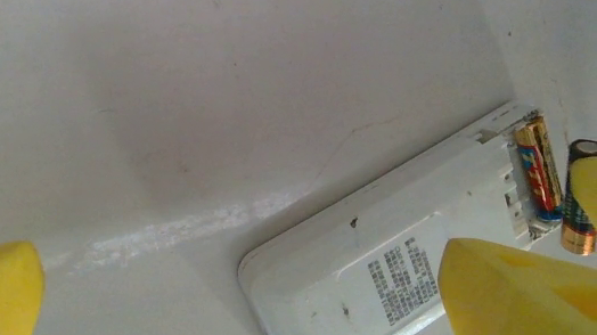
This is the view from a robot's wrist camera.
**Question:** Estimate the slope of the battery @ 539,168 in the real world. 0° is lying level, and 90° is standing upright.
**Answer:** 0°.

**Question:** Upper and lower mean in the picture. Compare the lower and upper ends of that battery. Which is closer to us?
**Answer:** Upper.

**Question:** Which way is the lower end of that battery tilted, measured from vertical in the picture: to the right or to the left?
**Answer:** Right.

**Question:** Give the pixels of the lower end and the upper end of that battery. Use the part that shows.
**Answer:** 554,221 and 526,117

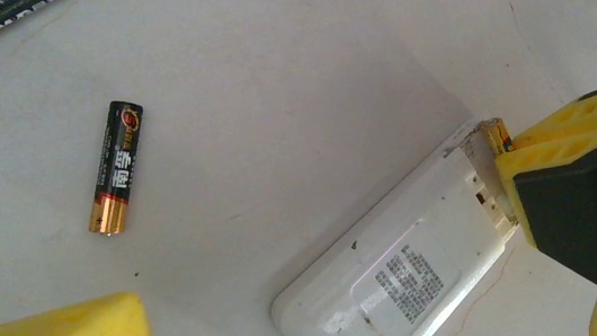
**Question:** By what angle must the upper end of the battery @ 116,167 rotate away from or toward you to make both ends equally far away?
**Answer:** 0°.

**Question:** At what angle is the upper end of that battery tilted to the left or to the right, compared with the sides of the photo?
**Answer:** 9° right.

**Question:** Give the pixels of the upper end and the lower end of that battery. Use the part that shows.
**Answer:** 127,102 and 105,234

